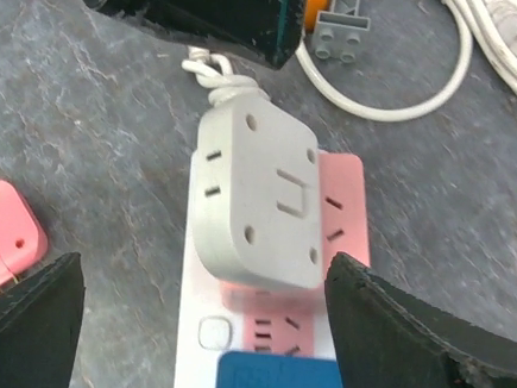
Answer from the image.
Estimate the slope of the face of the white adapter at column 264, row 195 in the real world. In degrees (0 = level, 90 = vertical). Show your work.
Normal (right, down, forward): [0.76, -0.22, -0.61]
Up: [0.03, -0.35, -0.94]
Result: 48 degrees
